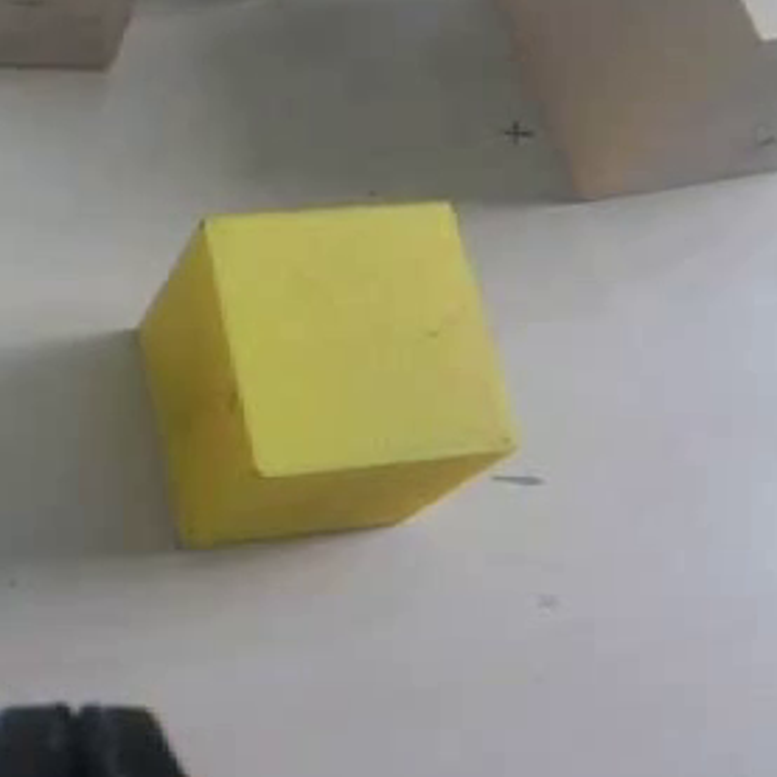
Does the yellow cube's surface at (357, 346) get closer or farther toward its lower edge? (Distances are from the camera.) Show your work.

Normal (right, down, forward): (0.38, -0.35, -0.86)
Result: closer

